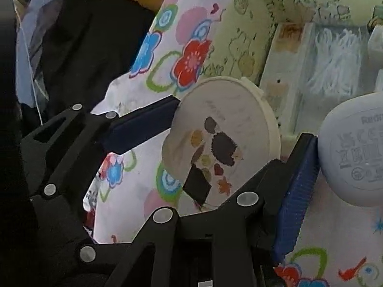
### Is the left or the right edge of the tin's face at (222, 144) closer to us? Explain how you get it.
Normal (right, down, forward): x=-0.67, y=-0.07, z=-0.74
Result: The right edge.

